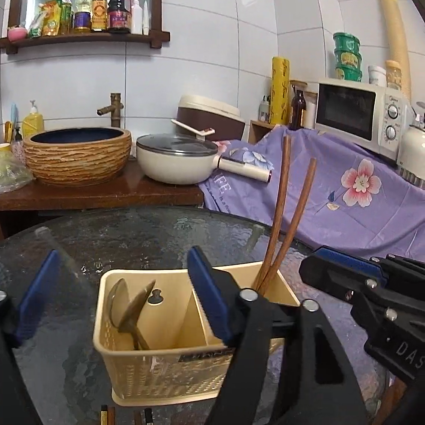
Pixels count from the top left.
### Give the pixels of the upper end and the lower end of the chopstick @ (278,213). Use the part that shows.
(287,135) and (258,290)

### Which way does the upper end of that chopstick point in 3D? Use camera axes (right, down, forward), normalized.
(0.21, -0.98, 0.00)

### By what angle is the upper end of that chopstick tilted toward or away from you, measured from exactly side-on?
away from me by 3°

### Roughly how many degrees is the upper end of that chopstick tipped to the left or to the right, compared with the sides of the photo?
to the right by 11°

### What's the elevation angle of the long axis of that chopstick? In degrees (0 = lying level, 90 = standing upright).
63°

